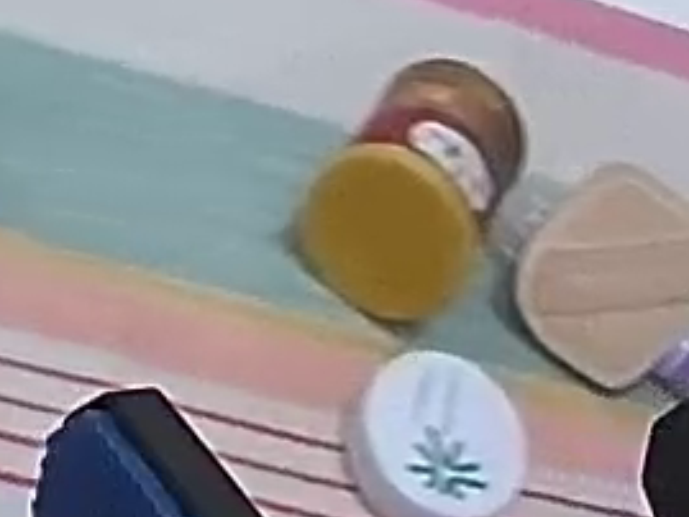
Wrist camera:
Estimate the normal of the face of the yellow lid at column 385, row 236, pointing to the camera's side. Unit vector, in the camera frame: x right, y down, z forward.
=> [-0.36, 0.53, -0.77]
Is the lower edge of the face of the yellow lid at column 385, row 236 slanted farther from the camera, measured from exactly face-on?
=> Yes
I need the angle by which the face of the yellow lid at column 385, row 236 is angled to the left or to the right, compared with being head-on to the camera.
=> Left by 23°
